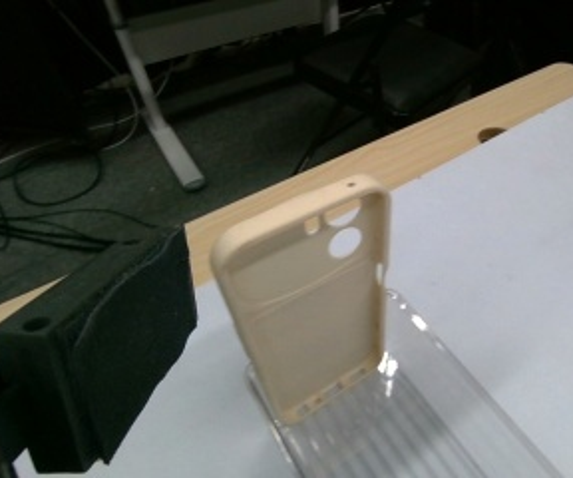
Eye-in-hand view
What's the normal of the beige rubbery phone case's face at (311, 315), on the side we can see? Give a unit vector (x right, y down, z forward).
[0.44, 0.59, -0.67]
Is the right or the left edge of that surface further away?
The right edge.
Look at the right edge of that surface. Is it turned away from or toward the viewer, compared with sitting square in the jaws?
Away from the viewer.
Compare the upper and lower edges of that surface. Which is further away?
The lower edge.
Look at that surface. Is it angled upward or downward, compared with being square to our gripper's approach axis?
Downward.
